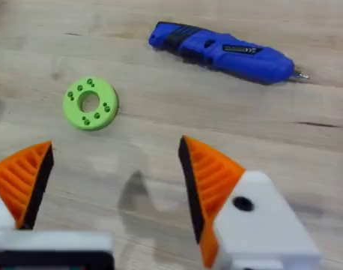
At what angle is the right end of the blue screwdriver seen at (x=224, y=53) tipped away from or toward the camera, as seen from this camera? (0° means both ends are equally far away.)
4° toward

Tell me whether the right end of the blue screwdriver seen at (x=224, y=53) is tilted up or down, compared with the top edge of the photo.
down

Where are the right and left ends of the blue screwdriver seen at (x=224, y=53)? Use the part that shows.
(x=307, y=79) and (x=151, y=31)

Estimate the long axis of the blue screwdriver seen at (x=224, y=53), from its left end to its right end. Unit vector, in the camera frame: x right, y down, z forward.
[0.91, 0.40, -0.12]

